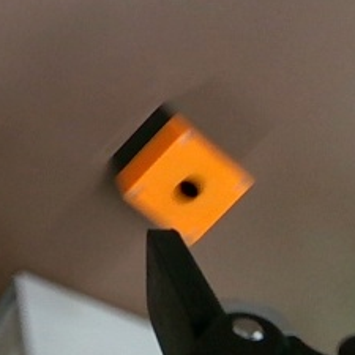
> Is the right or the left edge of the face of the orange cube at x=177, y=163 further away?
right
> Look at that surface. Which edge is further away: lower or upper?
lower
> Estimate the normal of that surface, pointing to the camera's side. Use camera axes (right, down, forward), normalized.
[0.30, 0.43, -0.85]
